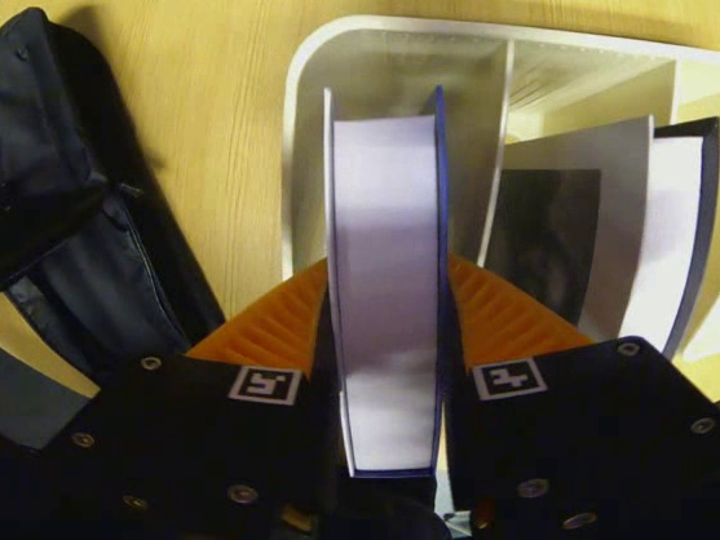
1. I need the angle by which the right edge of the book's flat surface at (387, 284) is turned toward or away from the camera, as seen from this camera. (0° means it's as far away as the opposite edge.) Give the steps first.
Normal (right, down, forward): x=-0.11, y=0.30, z=-0.95
Result: Toward the camera by 3 deg
